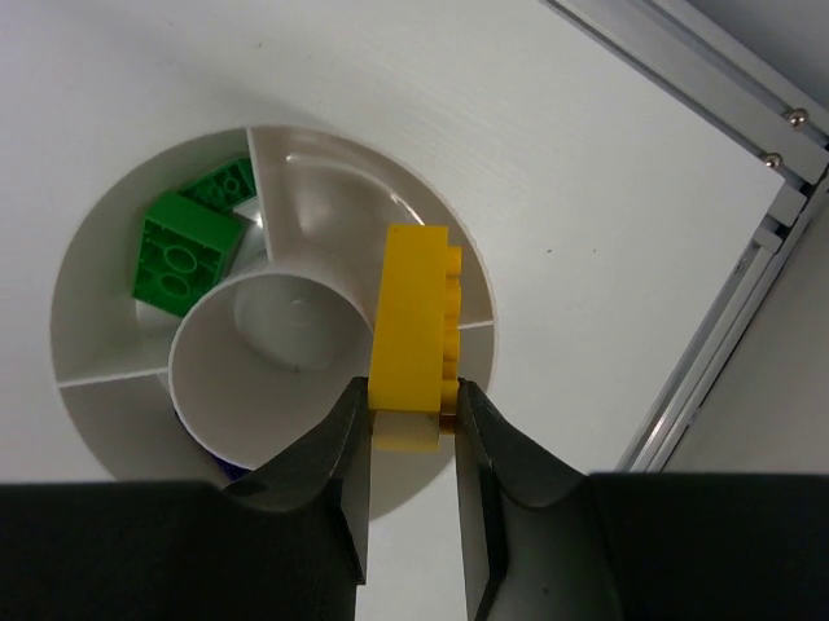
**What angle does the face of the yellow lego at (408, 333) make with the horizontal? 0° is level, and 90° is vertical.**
40°

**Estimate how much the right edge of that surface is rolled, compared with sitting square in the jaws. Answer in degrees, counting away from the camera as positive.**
4

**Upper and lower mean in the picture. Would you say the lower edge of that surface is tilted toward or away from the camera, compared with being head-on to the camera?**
toward

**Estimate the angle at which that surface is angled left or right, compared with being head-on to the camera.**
3° right

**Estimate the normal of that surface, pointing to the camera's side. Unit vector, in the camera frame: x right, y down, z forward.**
x=0.06, y=-0.48, z=-0.88

